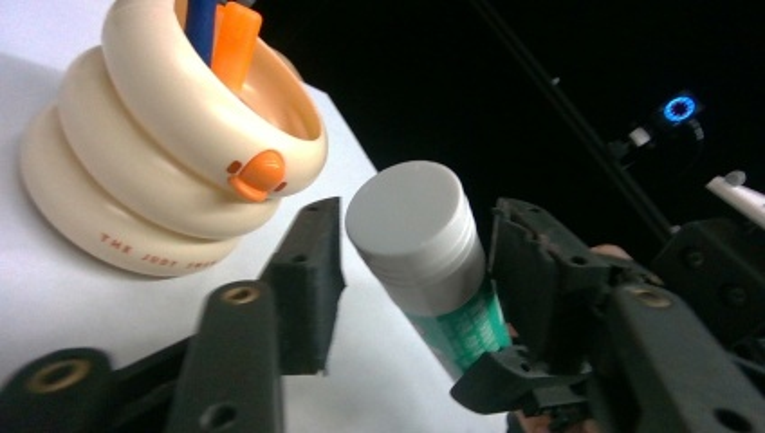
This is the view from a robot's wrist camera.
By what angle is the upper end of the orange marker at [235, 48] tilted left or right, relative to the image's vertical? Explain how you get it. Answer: Ends: upper [245, 5]; lower [225, 88]
Result: 13° right
